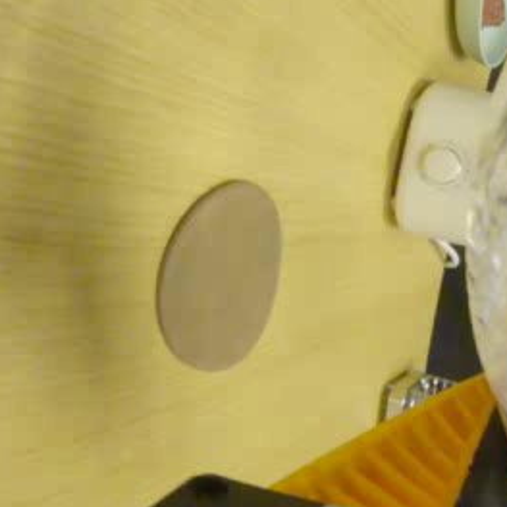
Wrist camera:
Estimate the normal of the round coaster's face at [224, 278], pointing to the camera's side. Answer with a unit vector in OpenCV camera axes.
x=0.79, y=0.23, z=-0.57
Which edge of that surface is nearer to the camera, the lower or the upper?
Upper
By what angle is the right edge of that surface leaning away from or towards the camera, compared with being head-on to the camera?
Away by 52 degrees
